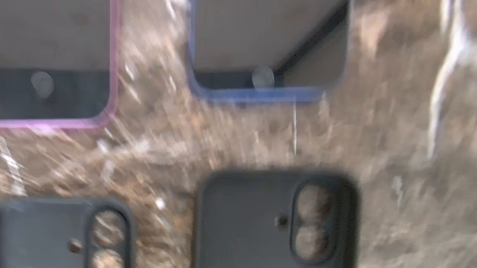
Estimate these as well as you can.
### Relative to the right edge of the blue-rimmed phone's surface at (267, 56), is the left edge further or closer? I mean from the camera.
closer

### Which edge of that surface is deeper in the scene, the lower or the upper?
upper

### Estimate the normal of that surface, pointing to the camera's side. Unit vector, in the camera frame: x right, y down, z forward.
(0.33, -0.22, -0.92)

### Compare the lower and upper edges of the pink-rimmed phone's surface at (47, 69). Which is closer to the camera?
lower

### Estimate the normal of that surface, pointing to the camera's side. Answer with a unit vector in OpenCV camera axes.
(0.33, -0.26, -0.91)

